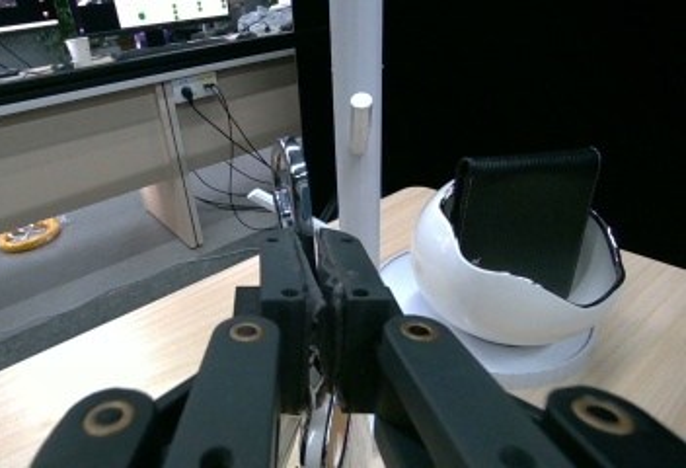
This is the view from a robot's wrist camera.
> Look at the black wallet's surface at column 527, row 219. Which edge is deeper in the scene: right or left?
the right edge
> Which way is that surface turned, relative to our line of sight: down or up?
down
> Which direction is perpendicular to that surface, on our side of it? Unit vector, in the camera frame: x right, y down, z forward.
[0.30, 0.36, -0.88]
